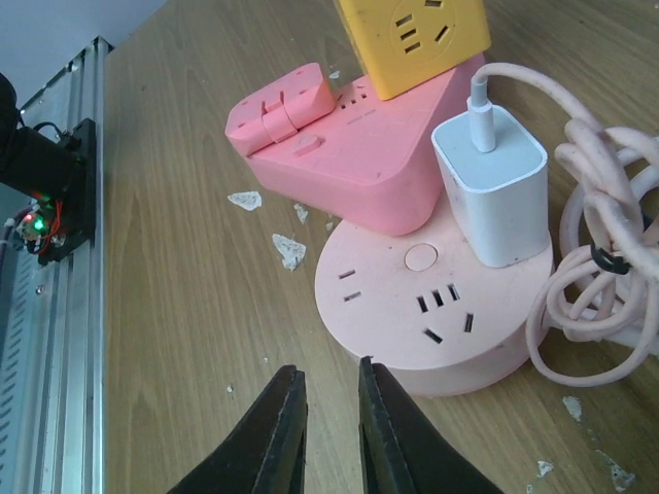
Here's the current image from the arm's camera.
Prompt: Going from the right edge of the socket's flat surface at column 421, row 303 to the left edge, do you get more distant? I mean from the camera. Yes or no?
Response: yes

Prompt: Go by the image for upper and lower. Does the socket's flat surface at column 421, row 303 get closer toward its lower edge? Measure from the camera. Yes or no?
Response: yes

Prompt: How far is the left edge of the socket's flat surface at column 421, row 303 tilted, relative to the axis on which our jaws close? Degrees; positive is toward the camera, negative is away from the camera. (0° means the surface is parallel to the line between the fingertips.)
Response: -24

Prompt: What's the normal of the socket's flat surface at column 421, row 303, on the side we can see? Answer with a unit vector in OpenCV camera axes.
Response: [-0.42, -0.58, -0.70]

